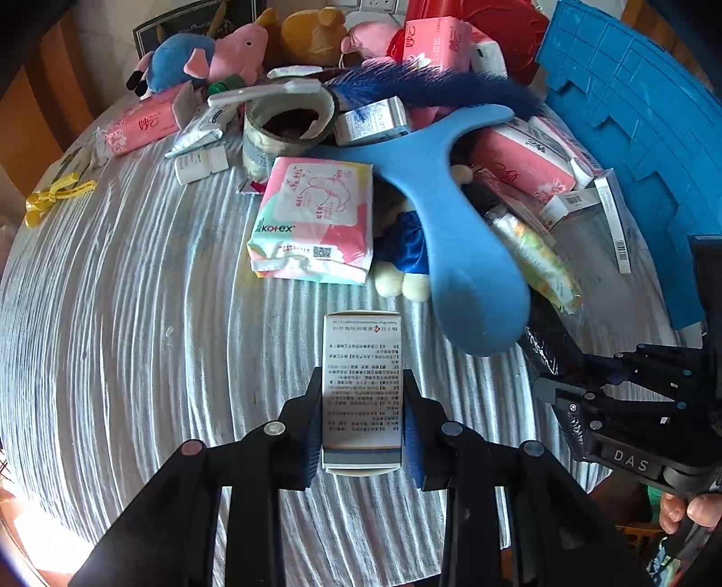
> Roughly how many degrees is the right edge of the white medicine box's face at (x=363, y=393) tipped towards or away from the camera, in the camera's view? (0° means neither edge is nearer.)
0°
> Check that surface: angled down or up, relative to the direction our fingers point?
up
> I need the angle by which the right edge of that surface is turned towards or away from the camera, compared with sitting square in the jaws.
towards the camera by 1°
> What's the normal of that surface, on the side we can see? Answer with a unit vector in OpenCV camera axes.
[0.00, -0.34, -0.94]
